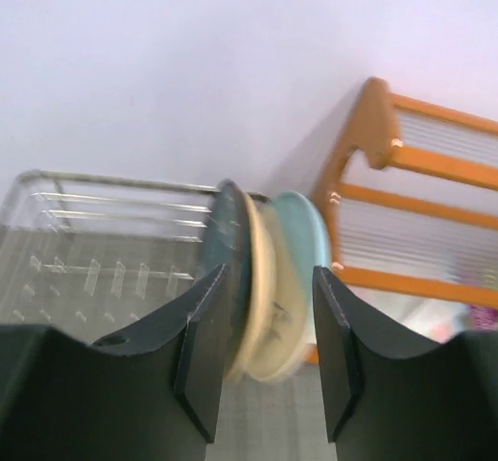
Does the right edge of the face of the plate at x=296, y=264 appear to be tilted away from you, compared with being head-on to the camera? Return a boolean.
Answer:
False
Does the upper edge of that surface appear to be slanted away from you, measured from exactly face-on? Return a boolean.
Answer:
True
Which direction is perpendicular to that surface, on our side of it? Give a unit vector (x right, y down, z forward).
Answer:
x=-0.89, y=-0.22, z=-0.39
